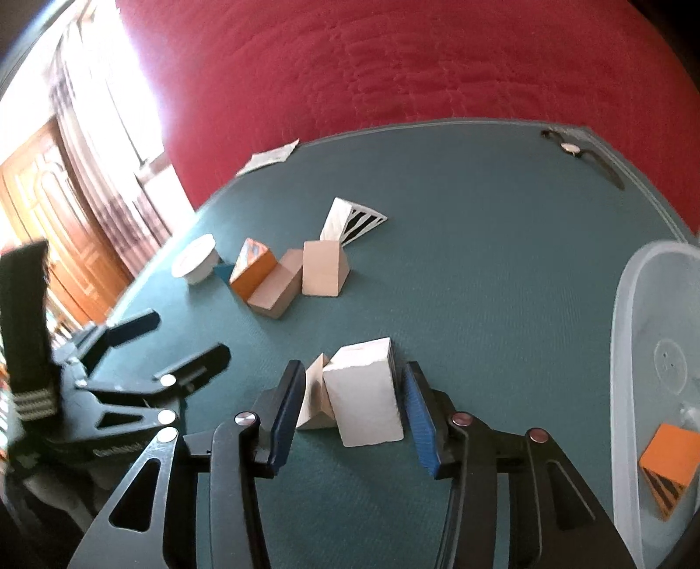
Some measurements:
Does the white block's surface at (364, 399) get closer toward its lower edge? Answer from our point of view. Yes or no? No
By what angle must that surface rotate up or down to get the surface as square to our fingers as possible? Turn it 1° up
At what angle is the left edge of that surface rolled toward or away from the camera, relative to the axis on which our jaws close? 3° away
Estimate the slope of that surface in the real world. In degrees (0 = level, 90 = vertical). 59°
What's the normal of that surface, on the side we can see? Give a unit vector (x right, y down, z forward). (-0.05, 0.23, -0.97)
